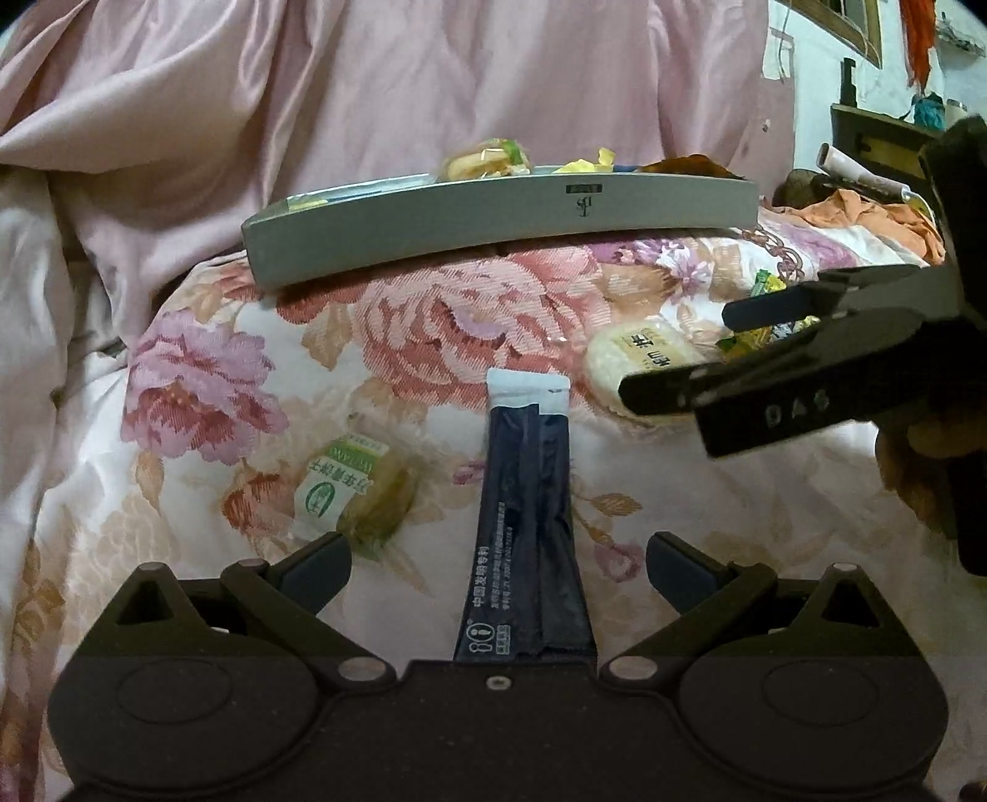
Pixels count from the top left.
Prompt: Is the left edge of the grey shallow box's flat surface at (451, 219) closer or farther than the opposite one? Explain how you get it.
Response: Normal (right, down, forward): (0.35, 0.59, -0.73)
Result: closer

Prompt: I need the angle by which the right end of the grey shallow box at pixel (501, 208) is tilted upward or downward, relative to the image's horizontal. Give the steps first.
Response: Ends: right (759, 208); left (245, 255)
Result: 5° up

